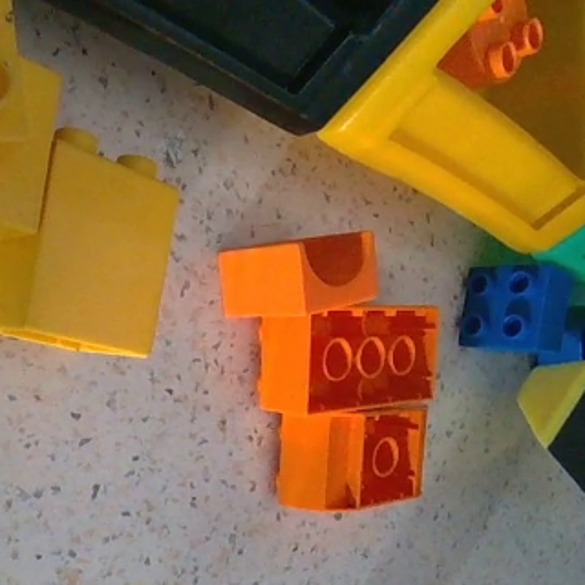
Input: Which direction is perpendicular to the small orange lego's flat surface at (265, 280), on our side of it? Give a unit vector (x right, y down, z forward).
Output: (-0.68, 0.10, -0.73)
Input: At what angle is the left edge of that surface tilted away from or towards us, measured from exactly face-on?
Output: Away by 45°
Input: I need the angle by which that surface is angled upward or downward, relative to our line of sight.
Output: Down by 7°
